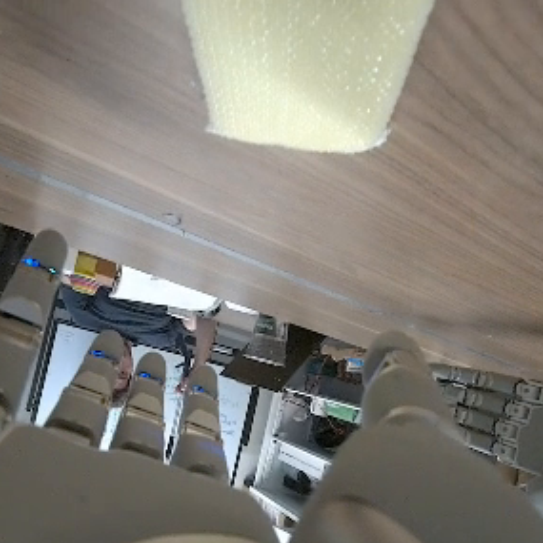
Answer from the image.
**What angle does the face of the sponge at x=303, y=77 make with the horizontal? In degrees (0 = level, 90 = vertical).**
4°

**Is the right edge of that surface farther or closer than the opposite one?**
closer

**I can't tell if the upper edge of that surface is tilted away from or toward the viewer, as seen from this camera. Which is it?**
toward

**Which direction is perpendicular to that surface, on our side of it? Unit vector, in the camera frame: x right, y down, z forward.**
x=-0.21, y=0.93, z=-0.31

